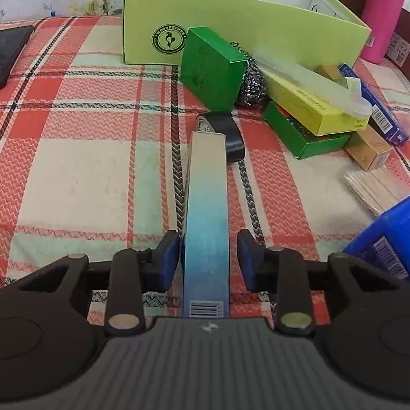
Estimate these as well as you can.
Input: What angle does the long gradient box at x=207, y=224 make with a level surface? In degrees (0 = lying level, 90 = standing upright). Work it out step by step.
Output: Ends: upper x=206, y=130; lower x=207, y=318
Axis, lower to upper (right, down, forward): x=0.00, y=-0.84, z=0.55
Up: x=0.17, y=-0.51, z=-0.84
Result: 2 degrees.
